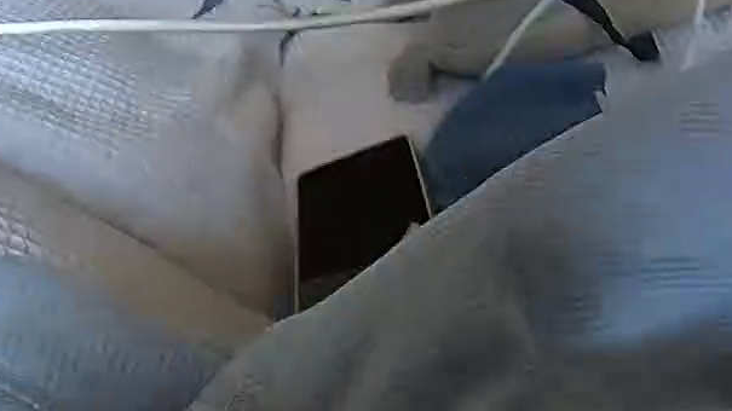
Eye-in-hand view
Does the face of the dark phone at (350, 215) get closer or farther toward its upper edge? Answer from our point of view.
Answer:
farther
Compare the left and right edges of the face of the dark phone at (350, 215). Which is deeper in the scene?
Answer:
the left edge
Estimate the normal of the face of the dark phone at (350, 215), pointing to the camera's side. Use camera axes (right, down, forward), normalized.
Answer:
(-0.41, -0.78, -0.46)
